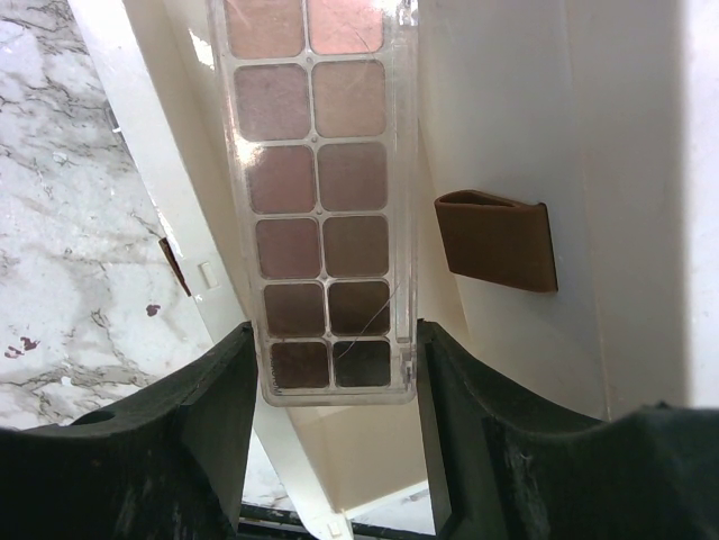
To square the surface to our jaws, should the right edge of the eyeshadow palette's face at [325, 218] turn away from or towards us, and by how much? 0 degrees
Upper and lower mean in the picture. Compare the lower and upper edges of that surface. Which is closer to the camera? Upper
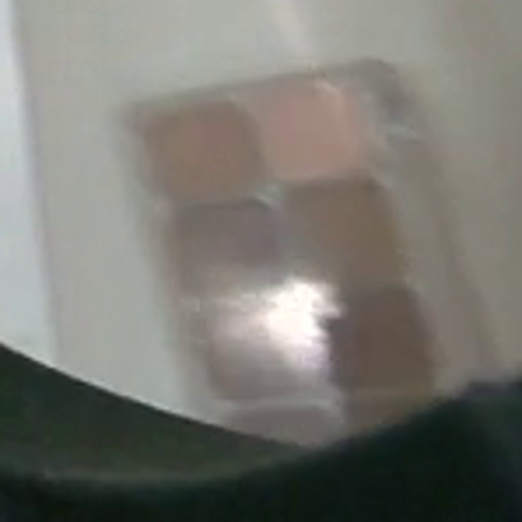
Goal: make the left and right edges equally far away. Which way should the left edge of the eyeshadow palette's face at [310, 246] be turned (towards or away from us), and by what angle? Turn it away from us by 7 degrees
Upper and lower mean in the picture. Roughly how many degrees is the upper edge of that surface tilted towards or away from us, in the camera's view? Away by 5 degrees
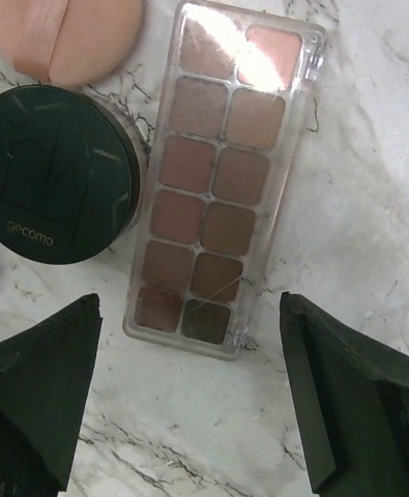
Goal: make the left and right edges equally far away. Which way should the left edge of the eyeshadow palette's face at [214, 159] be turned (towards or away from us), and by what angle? Turn it towards us by 5 degrees
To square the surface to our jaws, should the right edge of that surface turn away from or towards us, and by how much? Turn it away from us by 5 degrees
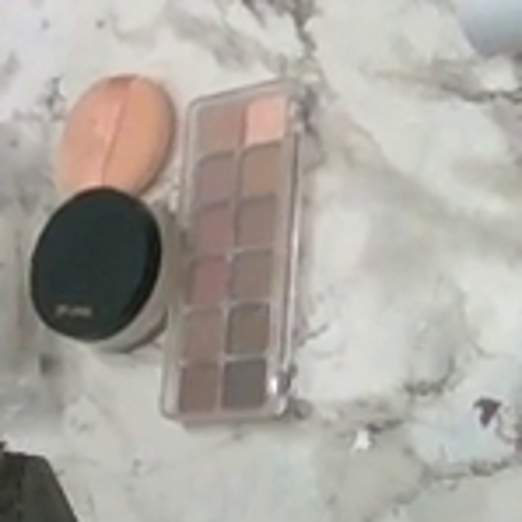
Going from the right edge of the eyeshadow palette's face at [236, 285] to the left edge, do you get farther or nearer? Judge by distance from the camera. Farther
